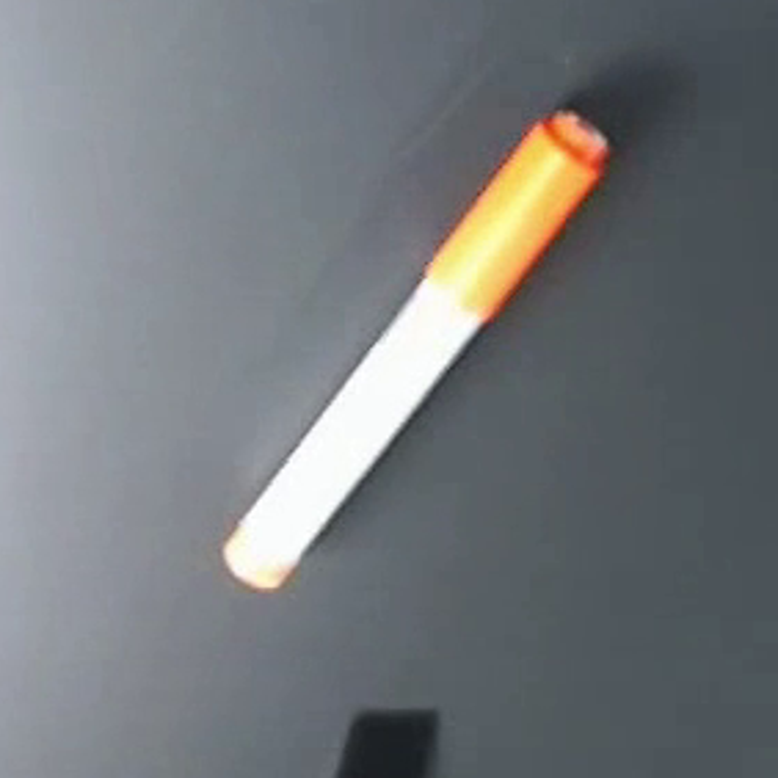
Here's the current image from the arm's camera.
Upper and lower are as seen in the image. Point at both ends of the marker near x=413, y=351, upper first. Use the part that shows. x=590, y=124 and x=236, y=577
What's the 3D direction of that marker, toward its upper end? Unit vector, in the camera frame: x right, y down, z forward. (0.56, -0.72, -0.42)
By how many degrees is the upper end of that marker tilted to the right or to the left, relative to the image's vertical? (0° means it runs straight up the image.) To the right by 38 degrees.
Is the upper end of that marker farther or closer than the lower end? Closer.
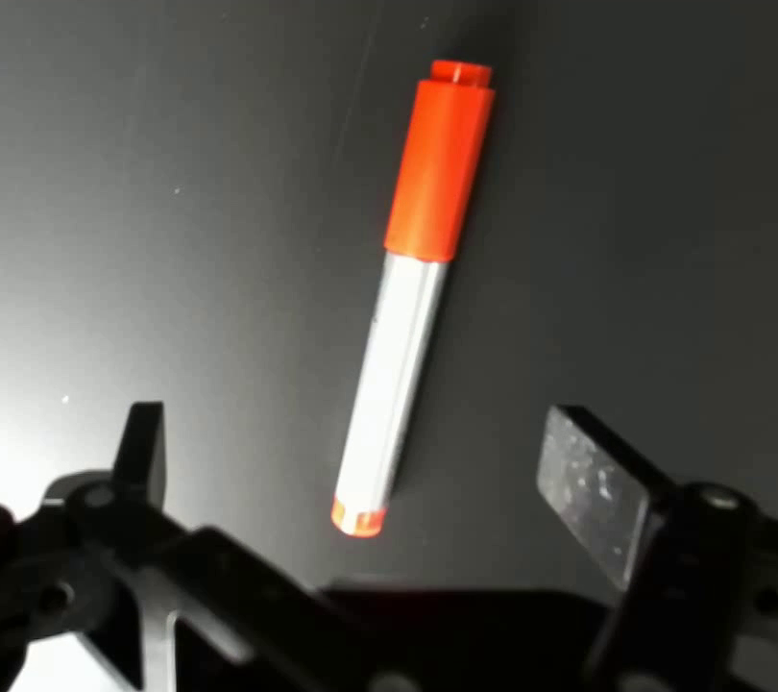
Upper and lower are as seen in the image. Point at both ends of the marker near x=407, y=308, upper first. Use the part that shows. x=464, y=62 and x=354, y=537
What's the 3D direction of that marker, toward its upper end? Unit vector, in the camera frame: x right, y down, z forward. (0.20, -0.90, -0.38)
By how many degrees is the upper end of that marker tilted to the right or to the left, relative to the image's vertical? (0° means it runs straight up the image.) To the right by 13 degrees.
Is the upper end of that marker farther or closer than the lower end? Closer.
